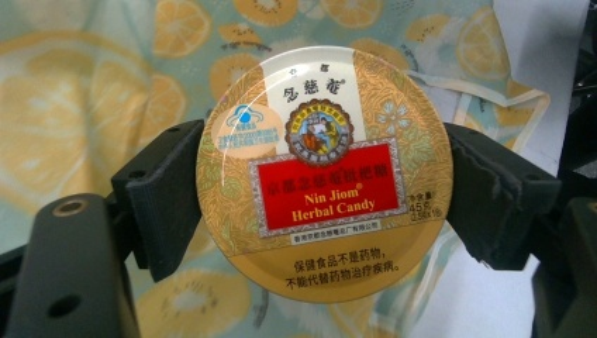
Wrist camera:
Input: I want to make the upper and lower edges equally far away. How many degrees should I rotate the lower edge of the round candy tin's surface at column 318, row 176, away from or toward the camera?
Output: turn it 2 deg toward the camera
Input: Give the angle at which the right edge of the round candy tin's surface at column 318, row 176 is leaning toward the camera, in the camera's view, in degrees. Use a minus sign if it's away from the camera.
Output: -6
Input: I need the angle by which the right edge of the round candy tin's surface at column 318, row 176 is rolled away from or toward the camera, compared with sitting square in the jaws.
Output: 2 deg away
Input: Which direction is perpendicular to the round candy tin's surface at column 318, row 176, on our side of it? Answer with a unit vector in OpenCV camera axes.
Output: [0.03, 0.01, -1.00]
